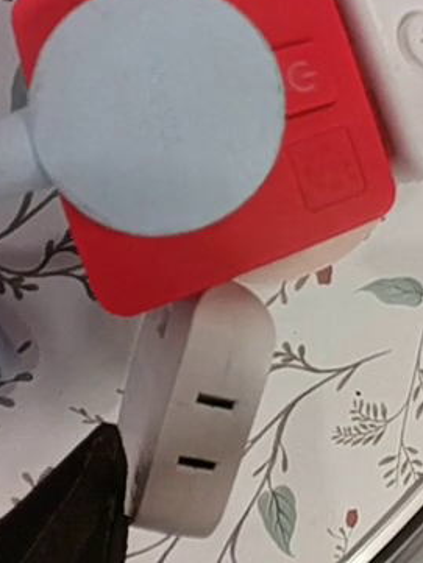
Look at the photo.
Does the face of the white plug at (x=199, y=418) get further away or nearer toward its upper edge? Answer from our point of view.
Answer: nearer
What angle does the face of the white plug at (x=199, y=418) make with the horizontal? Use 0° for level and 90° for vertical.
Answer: 6 degrees
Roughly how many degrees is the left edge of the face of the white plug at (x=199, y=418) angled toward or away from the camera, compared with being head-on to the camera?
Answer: toward by 11 degrees
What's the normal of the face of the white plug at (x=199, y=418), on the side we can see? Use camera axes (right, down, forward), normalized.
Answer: (0.20, 0.15, -0.97)
